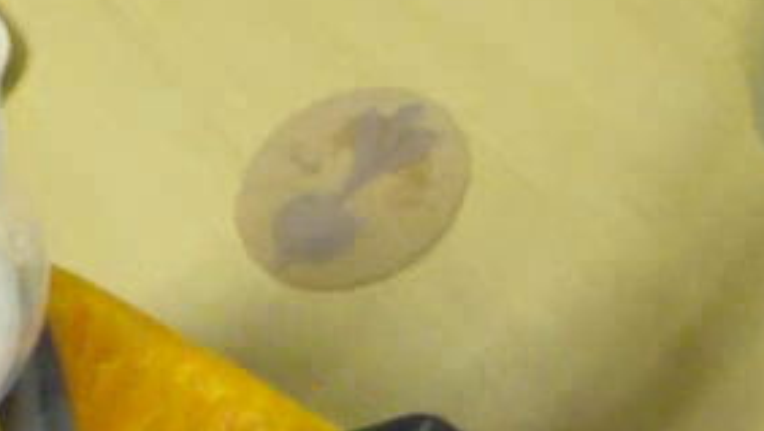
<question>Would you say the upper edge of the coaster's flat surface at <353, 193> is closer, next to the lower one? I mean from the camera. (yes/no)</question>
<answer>No</answer>
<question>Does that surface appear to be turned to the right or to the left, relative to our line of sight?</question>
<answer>Left</answer>
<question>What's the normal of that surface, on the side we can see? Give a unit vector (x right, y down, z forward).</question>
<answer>x=-0.12, y=-0.38, z=-0.92</answer>
